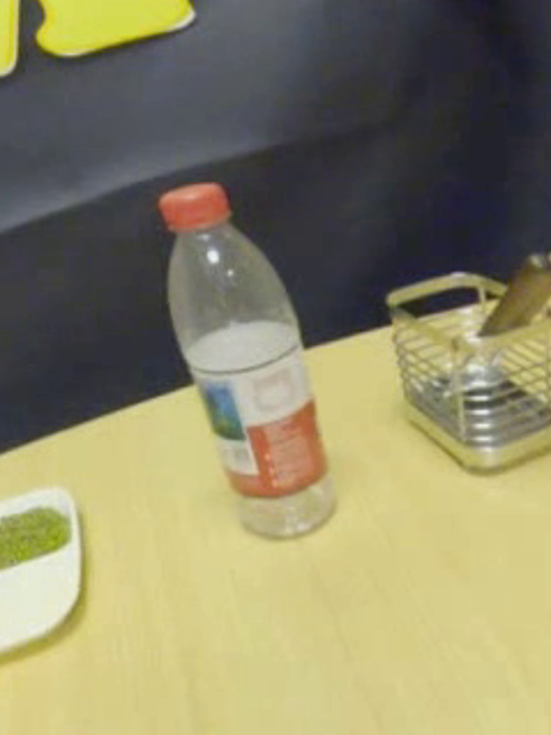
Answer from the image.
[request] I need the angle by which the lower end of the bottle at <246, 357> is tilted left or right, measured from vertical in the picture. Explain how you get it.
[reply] Ends: lower <290, 535>; upper <192, 184>
Result: 16 degrees right
